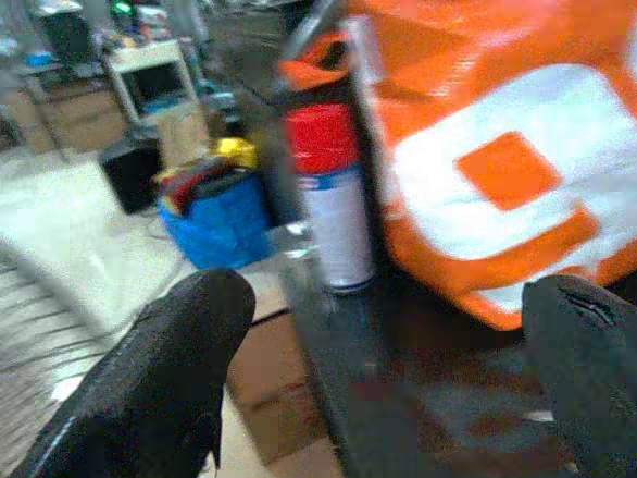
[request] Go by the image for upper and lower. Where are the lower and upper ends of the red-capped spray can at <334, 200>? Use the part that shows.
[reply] <351, 291> and <317, 104>
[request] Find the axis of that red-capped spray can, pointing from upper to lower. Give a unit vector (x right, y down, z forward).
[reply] [0.18, 0.82, 0.54]
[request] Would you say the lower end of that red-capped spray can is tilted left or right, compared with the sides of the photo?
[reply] Right
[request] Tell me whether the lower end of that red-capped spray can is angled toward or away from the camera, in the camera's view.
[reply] Away from the camera
